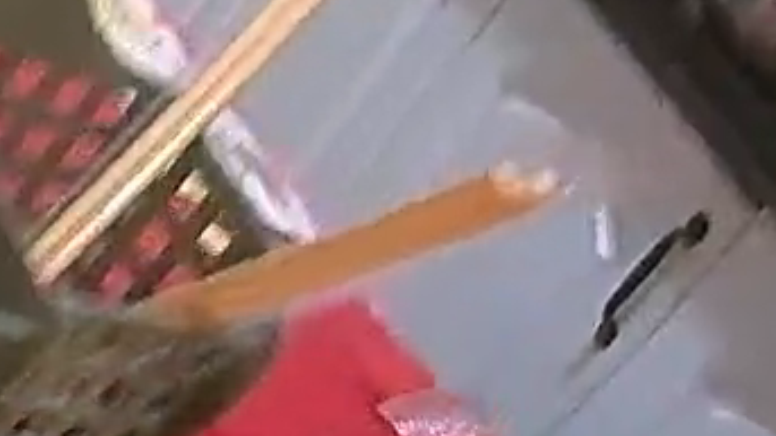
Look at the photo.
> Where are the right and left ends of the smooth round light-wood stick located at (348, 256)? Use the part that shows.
(557, 173) and (135, 332)
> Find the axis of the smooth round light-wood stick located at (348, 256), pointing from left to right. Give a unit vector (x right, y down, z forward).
(0.84, -0.31, -0.44)
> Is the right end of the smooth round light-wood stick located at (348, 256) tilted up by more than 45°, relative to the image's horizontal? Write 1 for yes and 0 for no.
0
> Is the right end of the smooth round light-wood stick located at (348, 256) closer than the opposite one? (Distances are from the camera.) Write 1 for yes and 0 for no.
1
